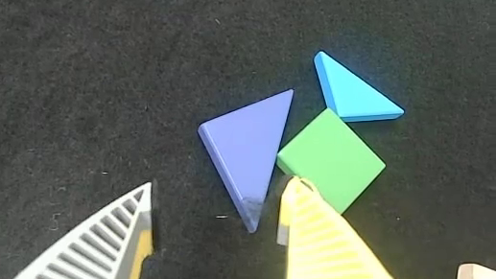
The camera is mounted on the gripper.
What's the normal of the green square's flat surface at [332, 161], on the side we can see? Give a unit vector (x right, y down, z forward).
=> [0.32, -0.31, -0.90]
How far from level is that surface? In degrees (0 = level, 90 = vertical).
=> 1°
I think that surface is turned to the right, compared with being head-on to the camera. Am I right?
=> yes
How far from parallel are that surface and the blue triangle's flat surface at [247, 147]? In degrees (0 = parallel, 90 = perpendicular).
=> 1°
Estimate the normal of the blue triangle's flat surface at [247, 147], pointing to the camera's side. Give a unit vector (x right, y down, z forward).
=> [0.31, -0.30, -0.90]
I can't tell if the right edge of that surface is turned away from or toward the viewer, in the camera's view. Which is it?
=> away
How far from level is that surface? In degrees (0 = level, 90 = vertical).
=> 2°
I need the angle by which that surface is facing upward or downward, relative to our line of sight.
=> up by 17°
